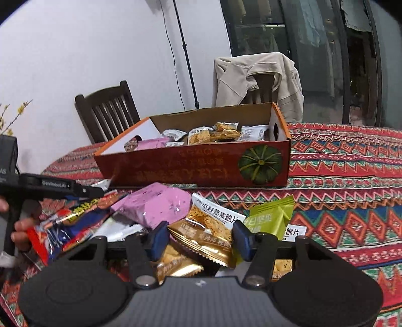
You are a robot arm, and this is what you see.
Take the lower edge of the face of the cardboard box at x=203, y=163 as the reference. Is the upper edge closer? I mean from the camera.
Yes
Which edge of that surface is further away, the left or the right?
Left
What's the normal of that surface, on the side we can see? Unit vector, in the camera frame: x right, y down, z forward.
x=-0.25, y=0.54, z=-0.81
